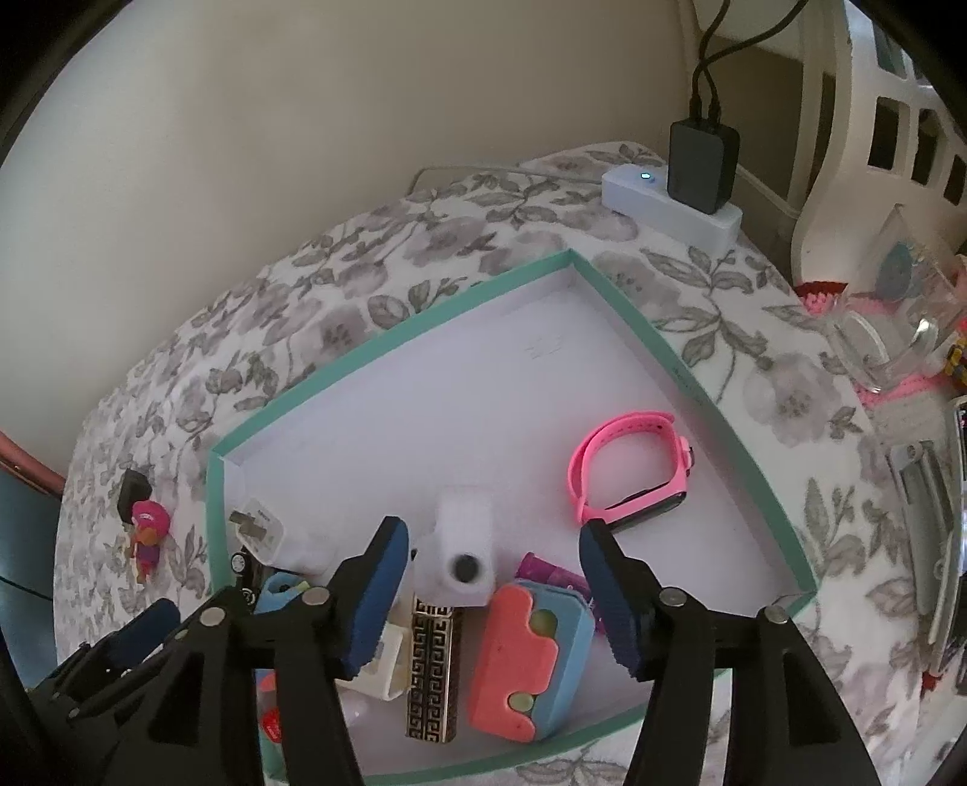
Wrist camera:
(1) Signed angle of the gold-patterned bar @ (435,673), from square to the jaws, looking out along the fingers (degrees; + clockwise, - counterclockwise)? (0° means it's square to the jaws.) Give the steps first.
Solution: Ends: upper (438,601); lower (432,743)
Axis, lower to upper (right, down, forward): [0.05, -0.86, 0.50]
Fingers: [0.02, -0.17, 0.99]
Result: 3
